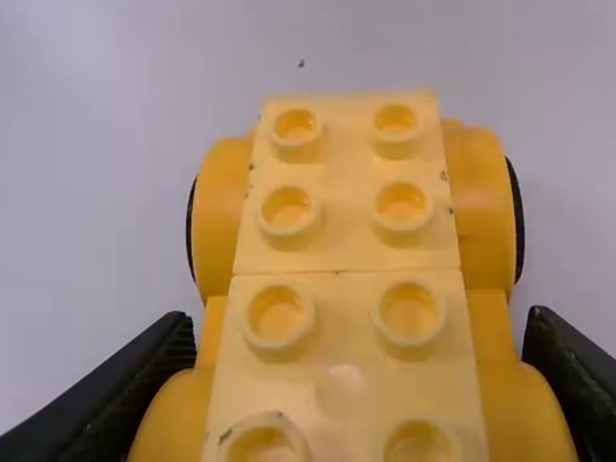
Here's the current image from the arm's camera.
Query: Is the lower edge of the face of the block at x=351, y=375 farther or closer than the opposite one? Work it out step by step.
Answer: Normal (right, down, forward): (-0.09, -0.53, -0.84)
Result: Closer
